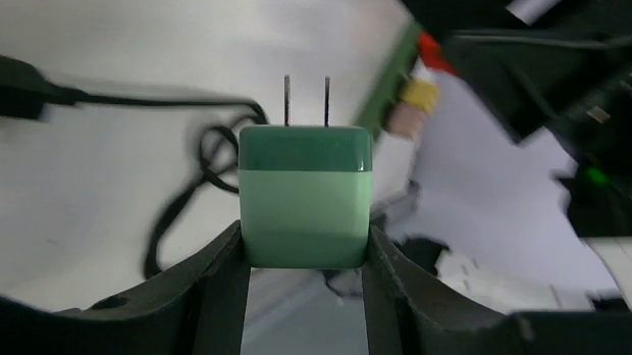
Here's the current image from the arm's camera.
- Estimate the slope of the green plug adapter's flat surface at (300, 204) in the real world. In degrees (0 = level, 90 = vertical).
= 60 degrees
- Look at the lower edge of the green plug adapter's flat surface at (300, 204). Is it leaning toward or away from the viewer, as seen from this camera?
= away from the viewer
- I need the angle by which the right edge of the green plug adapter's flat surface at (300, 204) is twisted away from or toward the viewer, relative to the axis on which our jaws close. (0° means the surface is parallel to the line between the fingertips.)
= toward the viewer by 1 degree
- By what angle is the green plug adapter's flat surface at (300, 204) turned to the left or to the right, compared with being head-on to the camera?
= to the left by 5 degrees
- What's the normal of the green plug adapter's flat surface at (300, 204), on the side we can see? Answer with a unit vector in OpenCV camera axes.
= (-0.05, 0.17, -0.98)
